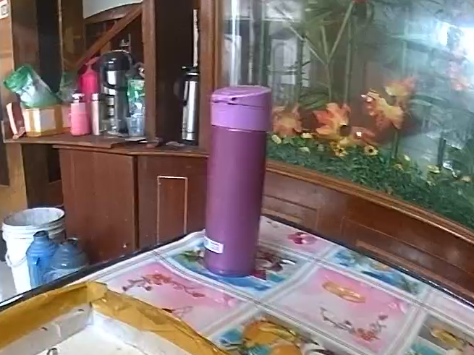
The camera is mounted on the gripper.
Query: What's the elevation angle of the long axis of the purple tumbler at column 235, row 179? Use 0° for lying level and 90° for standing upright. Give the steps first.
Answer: Ends: upper column 240, row 84; lower column 227, row 276
Axis, lower to upper (right, down, forward): (0.09, -0.98, -0.19)
Up: (0.10, -0.97, -0.20)
Result: 89°.
